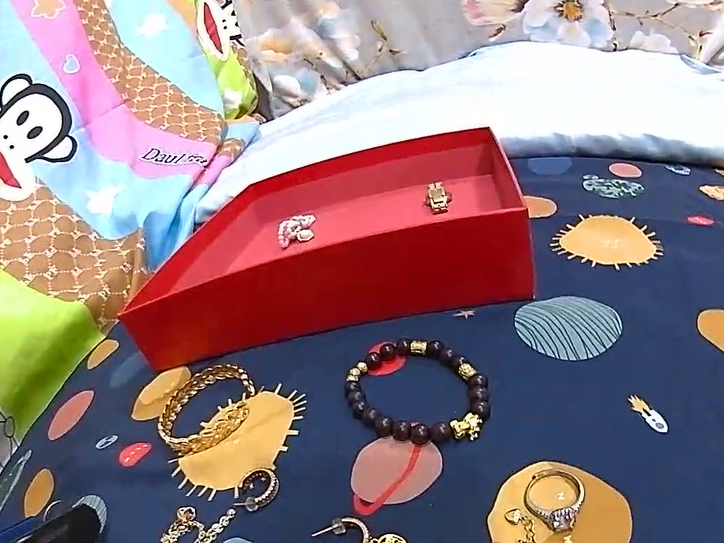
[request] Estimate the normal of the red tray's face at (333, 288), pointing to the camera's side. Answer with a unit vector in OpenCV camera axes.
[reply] [-0.14, 0.50, -0.86]
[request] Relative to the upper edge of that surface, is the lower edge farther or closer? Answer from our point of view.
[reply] farther
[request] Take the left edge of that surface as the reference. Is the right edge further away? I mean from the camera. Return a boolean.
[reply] false
